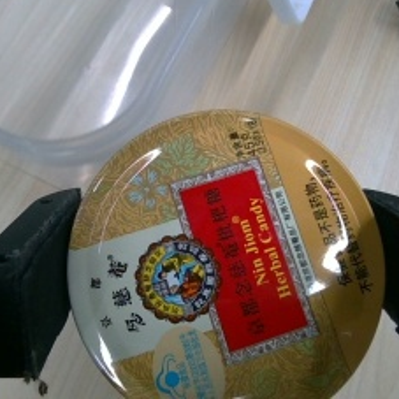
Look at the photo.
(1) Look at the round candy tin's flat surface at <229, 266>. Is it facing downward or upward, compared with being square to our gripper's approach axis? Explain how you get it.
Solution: Normal (right, down, forward): (0.07, -0.09, -0.99)
Fingers: (-0.03, -0.33, 0.94)
Result: upward
